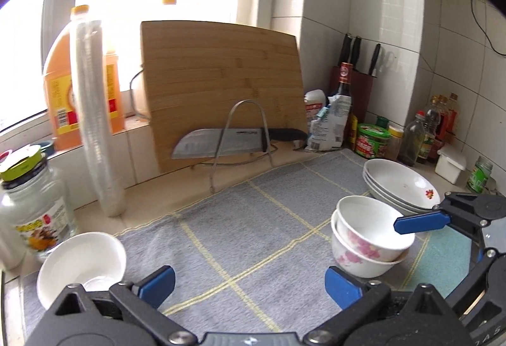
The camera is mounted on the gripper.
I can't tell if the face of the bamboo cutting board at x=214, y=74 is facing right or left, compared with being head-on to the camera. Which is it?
right

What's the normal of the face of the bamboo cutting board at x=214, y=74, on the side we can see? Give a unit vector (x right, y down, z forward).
x=0.64, y=0.10, z=-0.76

